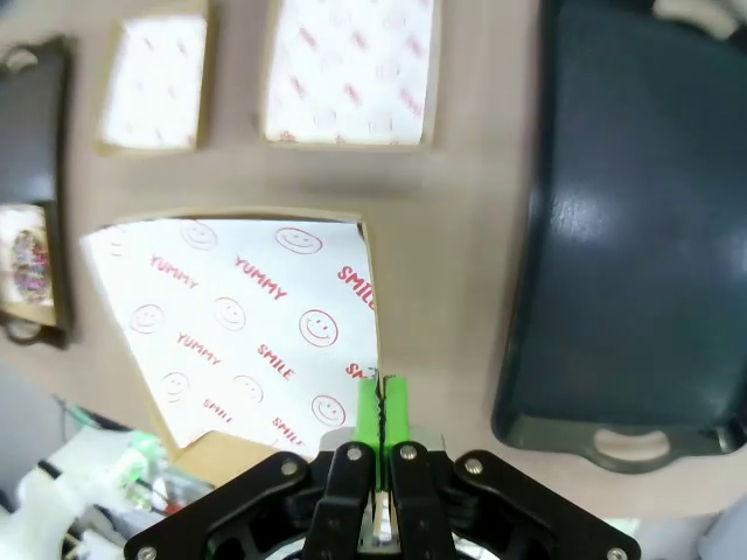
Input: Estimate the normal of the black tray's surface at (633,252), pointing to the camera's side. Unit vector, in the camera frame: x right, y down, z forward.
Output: [-0.19, 0.24, -0.95]
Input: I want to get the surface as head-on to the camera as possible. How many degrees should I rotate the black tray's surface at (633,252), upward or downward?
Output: Turn it up by 11 deg
